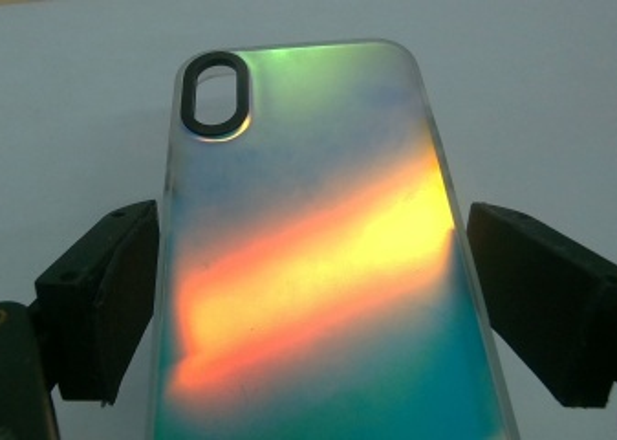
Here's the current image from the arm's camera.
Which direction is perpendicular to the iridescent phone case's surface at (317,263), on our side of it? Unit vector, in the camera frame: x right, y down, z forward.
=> (0.10, -0.39, -0.91)
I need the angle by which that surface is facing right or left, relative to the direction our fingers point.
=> right by 1°
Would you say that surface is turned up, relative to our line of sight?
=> yes
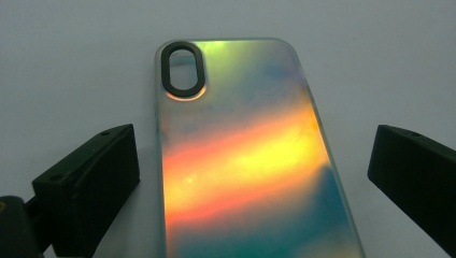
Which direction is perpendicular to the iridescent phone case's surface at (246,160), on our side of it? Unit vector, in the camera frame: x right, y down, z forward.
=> (0.13, -0.40, -0.91)
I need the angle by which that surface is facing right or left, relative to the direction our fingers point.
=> right by 10°
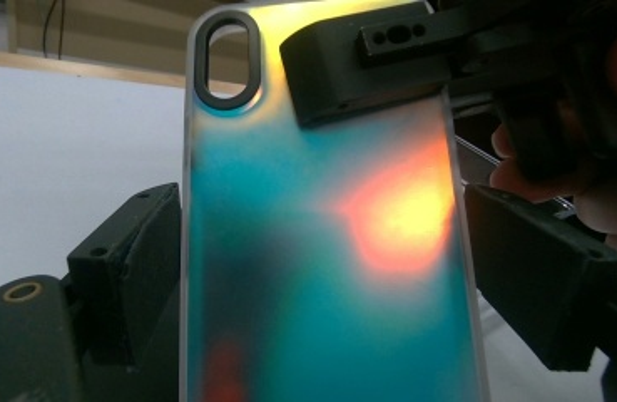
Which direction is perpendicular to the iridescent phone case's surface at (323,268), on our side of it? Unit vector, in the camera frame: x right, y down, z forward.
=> (0.03, -0.14, -0.99)
